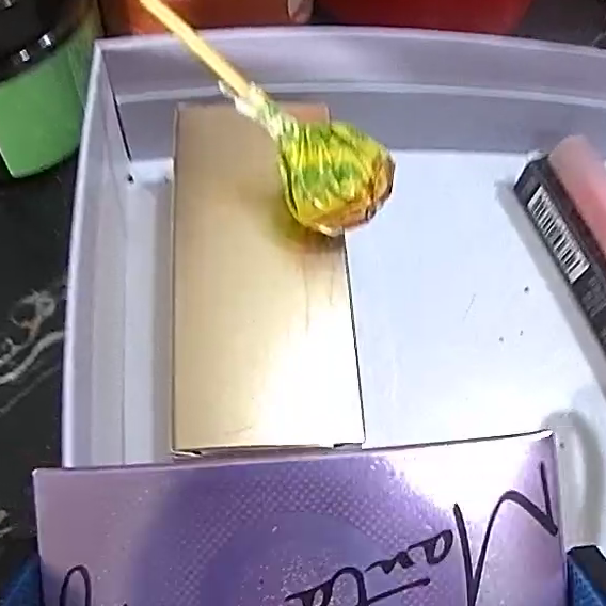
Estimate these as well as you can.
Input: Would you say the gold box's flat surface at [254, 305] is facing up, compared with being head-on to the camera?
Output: yes
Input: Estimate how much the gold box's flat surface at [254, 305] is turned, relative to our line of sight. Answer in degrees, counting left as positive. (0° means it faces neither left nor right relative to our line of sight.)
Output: 0
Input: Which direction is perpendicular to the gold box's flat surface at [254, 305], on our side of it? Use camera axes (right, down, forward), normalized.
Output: (0.08, -0.41, -0.91)
